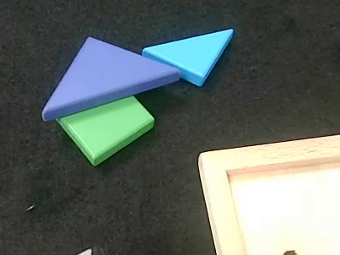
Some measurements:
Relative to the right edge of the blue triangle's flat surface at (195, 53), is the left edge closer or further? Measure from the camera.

Closer

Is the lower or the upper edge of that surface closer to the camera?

The lower edge

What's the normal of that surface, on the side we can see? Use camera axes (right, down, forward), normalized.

(0.11, -0.48, -0.87)

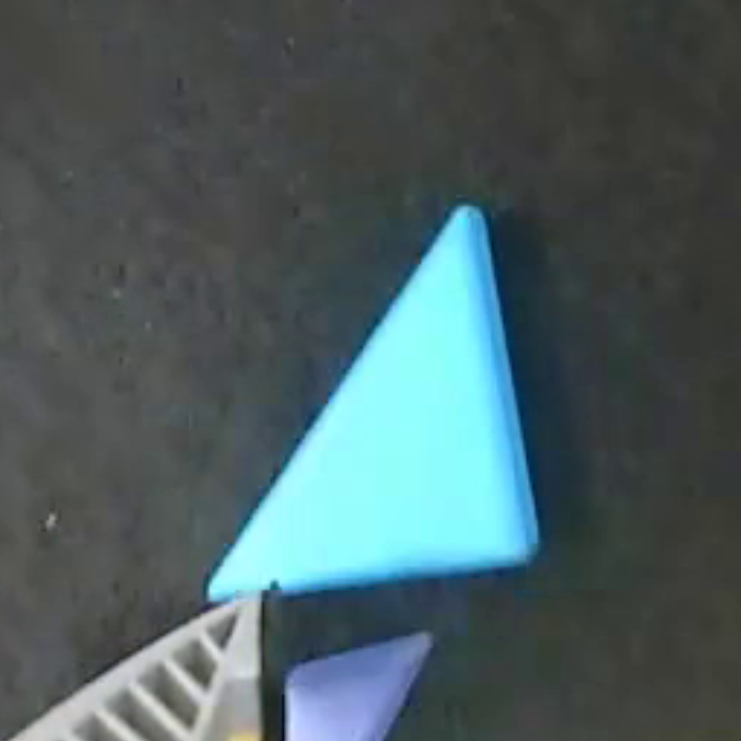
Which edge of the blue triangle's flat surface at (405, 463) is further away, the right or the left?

The left edge

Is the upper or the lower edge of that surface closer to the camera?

The upper edge

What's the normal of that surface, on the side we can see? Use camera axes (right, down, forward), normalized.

(-0.26, 0.08, -0.96)

